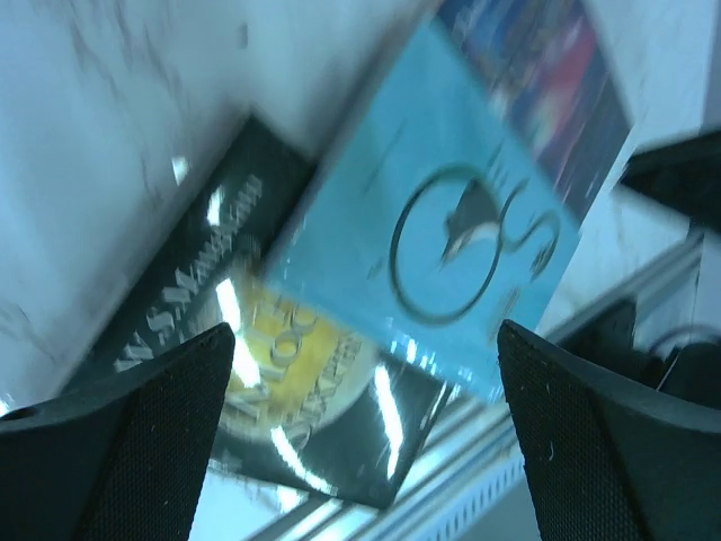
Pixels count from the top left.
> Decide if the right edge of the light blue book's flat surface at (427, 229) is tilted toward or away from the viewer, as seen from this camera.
away from the viewer
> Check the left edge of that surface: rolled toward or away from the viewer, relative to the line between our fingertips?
toward the viewer
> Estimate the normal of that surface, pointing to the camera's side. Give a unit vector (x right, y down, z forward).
(0.57, 0.22, -0.79)
